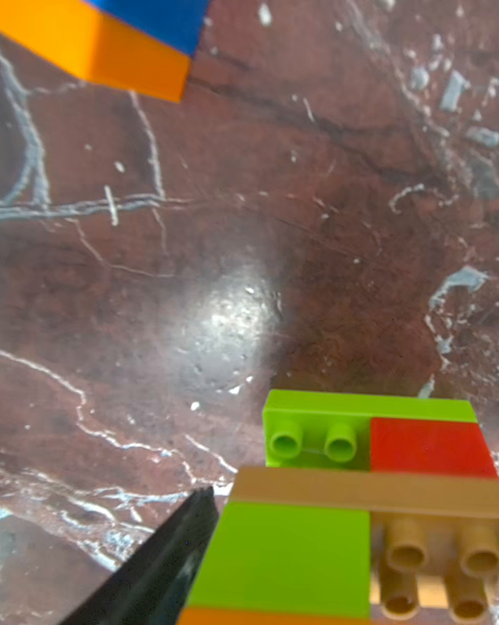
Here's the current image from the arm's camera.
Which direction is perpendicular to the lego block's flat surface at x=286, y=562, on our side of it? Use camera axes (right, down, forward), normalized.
x=-0.07, y=-0.92, z=-0.39
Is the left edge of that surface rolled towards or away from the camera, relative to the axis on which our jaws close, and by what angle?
Towards by 2°
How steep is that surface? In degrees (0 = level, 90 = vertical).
89°
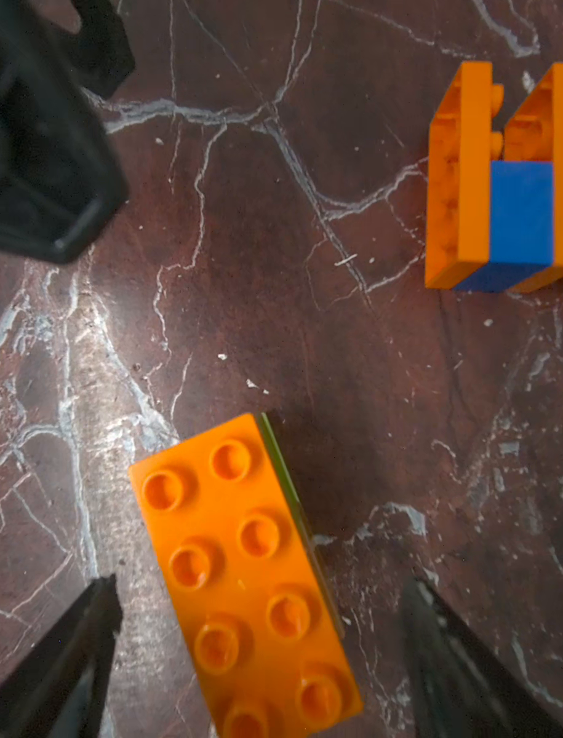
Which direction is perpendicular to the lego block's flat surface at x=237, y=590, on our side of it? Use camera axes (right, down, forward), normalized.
x=0.03, y=-0.18, z=-0.98
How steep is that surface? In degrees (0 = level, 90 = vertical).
6°
